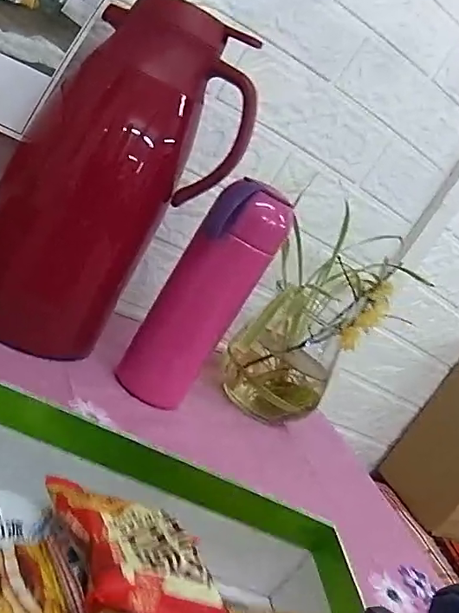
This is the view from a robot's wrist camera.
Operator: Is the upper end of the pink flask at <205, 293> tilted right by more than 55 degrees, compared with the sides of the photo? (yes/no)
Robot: no
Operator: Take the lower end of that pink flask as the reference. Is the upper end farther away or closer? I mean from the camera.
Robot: closer
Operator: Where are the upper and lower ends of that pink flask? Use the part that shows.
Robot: <269, 186> and <142, 402>
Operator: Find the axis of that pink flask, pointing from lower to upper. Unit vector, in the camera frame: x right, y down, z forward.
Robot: x=0.50, y=-0.82, z=-0.26
